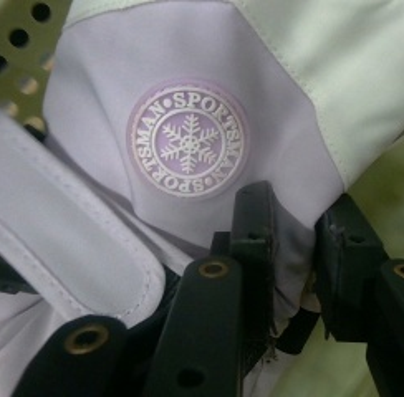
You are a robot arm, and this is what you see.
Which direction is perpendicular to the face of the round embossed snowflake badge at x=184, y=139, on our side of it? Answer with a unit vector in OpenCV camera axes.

(-0.08, 0.19, -0.98)

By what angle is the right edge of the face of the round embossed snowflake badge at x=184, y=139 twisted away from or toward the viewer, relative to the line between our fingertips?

3° away.

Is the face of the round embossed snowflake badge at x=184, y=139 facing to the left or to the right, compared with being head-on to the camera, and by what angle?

7° left.

